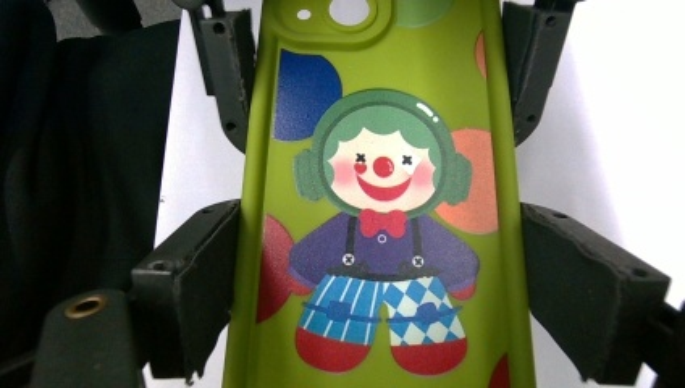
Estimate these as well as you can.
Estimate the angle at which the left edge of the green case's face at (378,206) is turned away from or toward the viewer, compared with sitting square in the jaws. 0 deg
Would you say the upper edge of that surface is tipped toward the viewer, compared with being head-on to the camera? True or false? false
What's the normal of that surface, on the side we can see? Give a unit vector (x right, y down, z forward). (0.01, -0.27, -0.96)
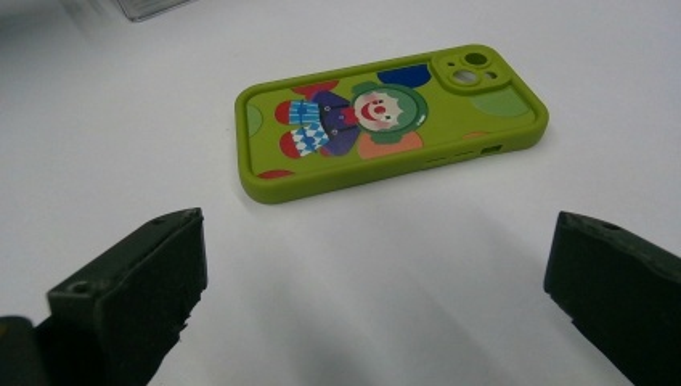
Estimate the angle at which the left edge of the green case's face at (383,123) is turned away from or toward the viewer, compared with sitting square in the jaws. 4 deg away from the viewer
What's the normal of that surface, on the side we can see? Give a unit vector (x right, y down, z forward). (-0.06, -0.59, -0.81)
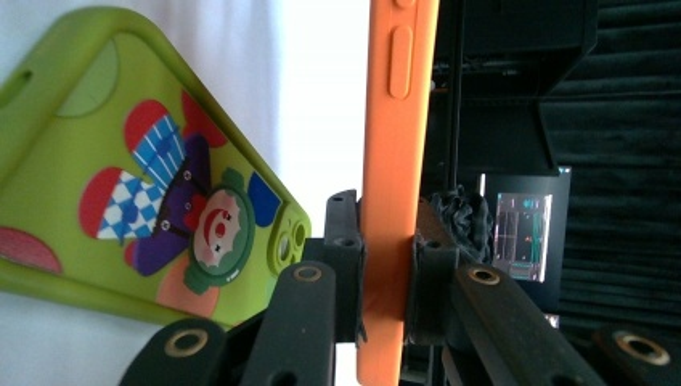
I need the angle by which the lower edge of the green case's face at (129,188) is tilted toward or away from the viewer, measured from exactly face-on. 4 deg away from the viewer
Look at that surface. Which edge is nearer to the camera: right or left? the left edge
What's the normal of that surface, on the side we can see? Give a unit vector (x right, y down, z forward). (0.95, 0.06, -0.31)
